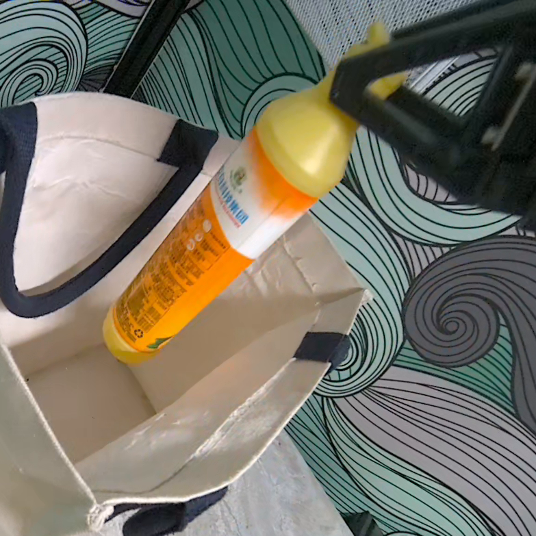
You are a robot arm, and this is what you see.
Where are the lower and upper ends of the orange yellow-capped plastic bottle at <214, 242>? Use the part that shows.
<113, 354> and <346, 95>
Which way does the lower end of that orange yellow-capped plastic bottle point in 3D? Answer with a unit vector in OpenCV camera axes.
(-0.67, 0.57, 0.48)
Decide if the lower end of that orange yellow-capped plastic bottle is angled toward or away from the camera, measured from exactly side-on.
away
